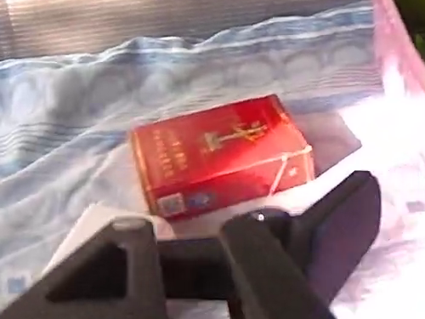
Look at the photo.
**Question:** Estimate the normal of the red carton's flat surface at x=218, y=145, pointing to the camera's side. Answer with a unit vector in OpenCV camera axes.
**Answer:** (-0.15, -0.76, -0.63)

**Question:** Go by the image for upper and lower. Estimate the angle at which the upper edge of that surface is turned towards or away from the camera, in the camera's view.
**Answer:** Away by 51 degrees.

